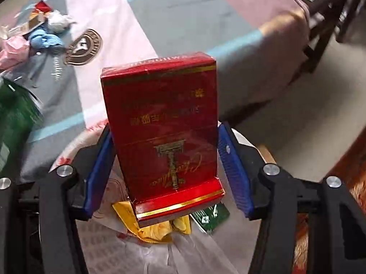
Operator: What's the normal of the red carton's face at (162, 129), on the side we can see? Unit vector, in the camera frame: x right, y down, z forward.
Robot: x=0.32, y=0.45, z=-0.83
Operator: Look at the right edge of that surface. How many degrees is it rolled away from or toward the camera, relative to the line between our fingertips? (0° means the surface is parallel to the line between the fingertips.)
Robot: Away by 16 degrees.
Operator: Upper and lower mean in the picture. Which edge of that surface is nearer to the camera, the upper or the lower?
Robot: Upper.
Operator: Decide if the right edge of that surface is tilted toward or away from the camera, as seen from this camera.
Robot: Away.
